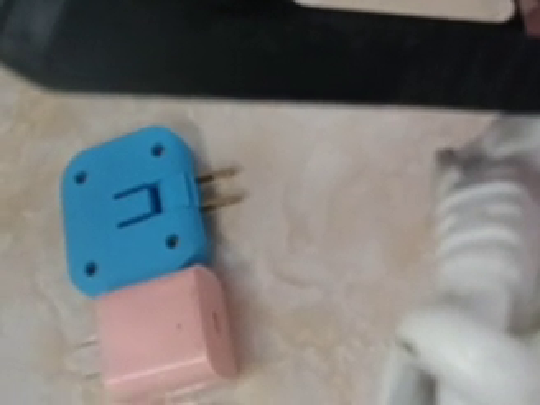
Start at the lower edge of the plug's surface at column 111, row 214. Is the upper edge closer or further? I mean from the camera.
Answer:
Further.
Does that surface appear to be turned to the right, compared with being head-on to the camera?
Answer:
No.
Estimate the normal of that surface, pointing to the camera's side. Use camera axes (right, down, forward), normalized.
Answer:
(-0.32, -0.31, -0.89)
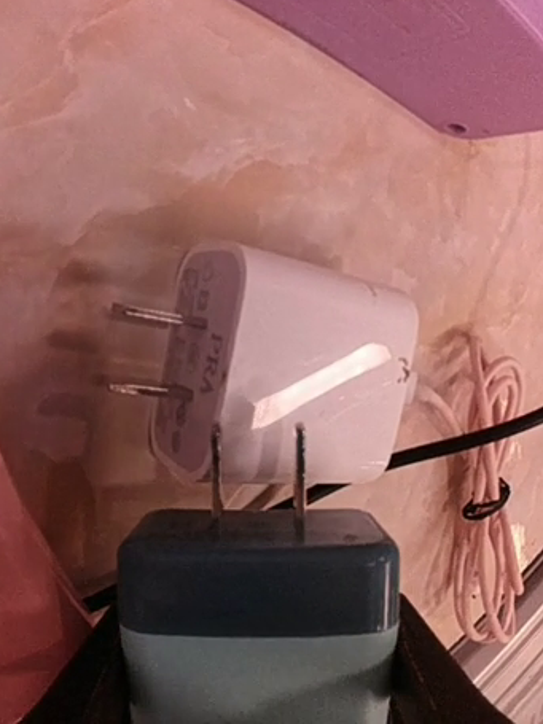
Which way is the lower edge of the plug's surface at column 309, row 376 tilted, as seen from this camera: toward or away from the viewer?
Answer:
Away.
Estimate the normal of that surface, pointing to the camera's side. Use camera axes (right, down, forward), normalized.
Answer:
(0.54, 0.13, -0.83)
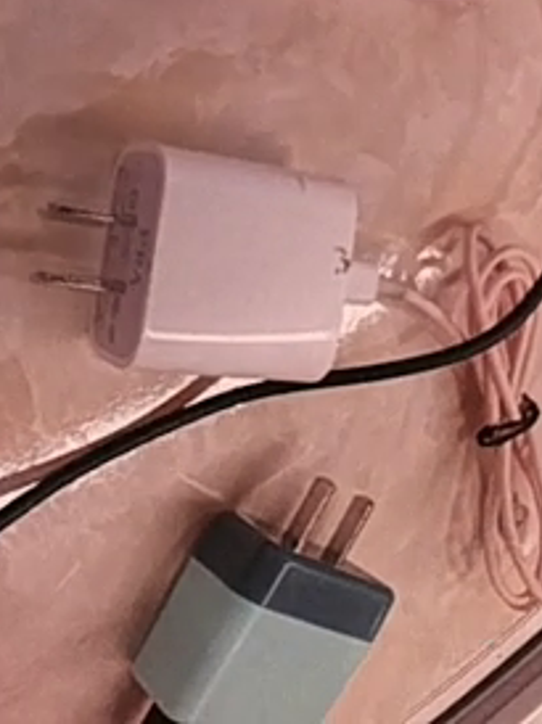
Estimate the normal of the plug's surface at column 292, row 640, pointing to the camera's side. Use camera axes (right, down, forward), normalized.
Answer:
(0.47, 0.24, -0.85)
